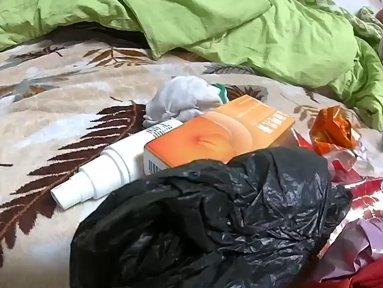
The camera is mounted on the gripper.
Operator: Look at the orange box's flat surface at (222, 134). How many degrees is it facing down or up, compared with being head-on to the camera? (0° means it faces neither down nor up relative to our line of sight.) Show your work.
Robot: Normal (right, down, forward): x=0.06, y=-0.76, z=-0.64
Result: 53 degrees up.
